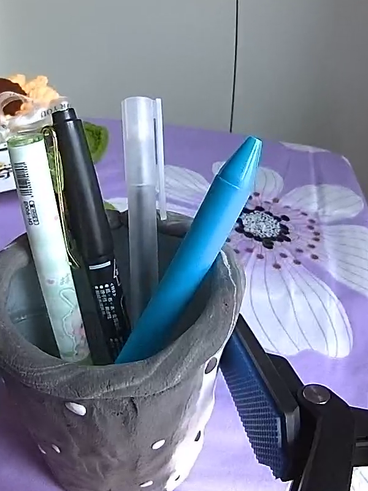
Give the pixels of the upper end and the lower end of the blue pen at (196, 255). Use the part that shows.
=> (256, 138) and (129, 369)
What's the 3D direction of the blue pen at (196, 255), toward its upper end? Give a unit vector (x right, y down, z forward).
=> (0.45, -0.84, -0.30)
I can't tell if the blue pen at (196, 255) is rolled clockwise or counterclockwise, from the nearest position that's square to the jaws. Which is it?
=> clockwise
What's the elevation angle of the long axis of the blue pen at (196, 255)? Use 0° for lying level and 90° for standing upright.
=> 62°
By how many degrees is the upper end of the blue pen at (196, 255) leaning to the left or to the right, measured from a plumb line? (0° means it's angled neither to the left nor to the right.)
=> 22° to the right
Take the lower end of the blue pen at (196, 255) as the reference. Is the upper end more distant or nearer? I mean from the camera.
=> nearer
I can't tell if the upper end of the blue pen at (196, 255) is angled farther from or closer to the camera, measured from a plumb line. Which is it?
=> farther from the camera
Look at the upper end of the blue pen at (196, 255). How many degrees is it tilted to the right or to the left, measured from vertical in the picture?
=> 29° to the right
